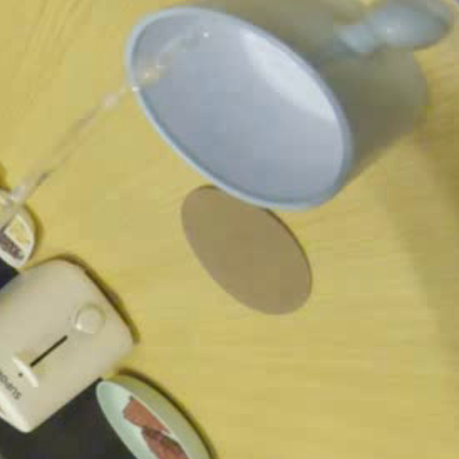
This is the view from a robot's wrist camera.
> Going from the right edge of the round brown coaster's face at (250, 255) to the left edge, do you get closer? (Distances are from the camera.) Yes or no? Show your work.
Normal (right, down, forward): [-0.61, 0.52, -0.60]
Result: No
